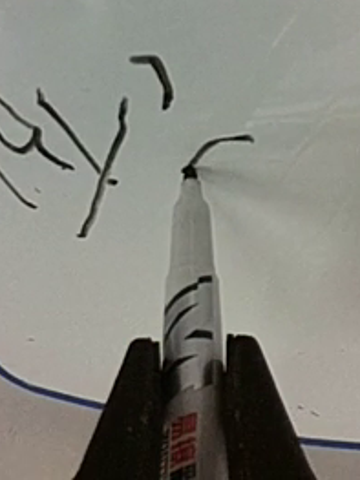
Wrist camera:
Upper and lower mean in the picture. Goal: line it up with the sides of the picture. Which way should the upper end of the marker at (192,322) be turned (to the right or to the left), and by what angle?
turn it 1 degree to the right
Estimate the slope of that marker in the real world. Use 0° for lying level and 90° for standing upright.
30 degrees
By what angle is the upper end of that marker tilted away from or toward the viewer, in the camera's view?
55 degrees away from the viewer
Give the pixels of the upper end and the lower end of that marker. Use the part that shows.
(190,165) and (195,479)
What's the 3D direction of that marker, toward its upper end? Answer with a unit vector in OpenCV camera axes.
x=0.01, y=-0.53, z=0.85
